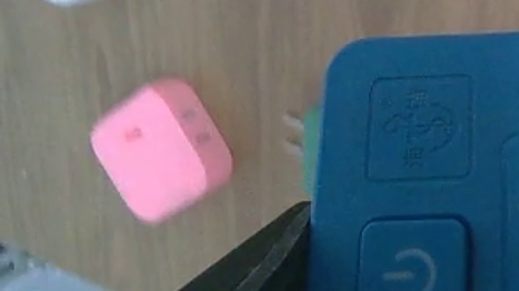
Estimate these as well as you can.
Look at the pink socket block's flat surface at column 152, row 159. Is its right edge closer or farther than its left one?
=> closer
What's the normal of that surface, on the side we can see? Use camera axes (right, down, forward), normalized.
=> x=-0.67, y=0.37, z=-0.65
